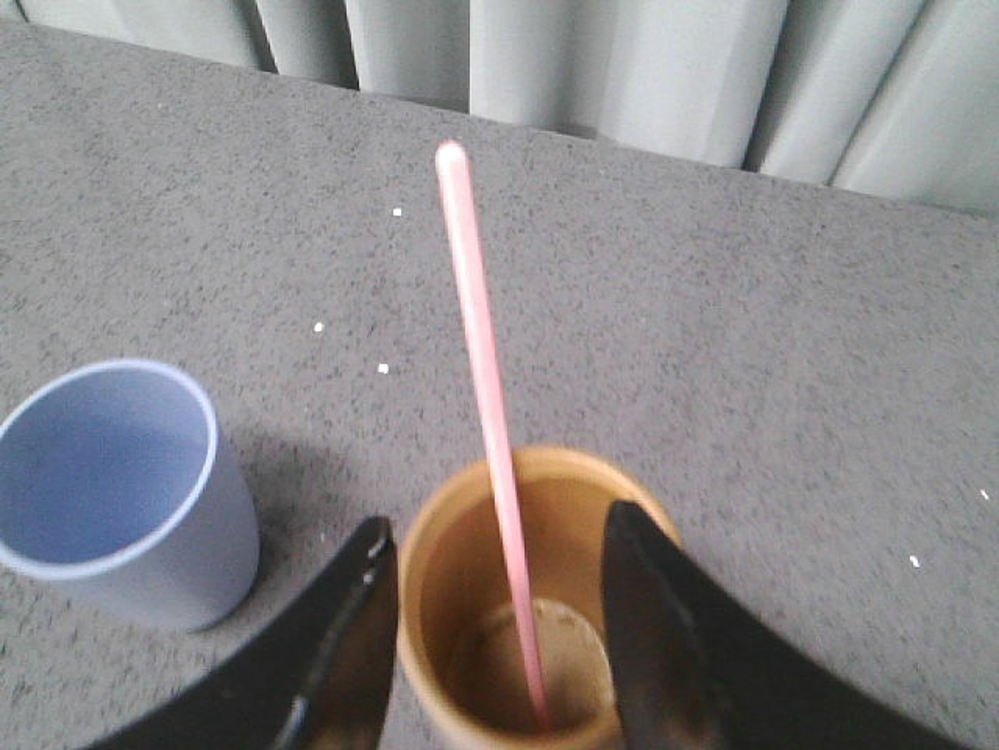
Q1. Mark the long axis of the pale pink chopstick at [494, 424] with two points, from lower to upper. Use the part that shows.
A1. [543, 731] and [449, 140]

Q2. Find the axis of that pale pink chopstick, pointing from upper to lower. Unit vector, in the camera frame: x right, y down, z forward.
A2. x=0.14, y=0.90, z=0.41

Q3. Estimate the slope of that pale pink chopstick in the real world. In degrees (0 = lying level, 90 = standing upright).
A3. 57°

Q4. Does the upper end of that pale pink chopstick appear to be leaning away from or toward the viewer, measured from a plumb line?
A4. Away from the viewer

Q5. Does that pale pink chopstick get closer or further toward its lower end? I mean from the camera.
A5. Further

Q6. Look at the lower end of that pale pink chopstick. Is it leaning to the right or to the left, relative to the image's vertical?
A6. To the right

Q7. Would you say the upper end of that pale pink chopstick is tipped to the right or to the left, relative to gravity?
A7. To the left

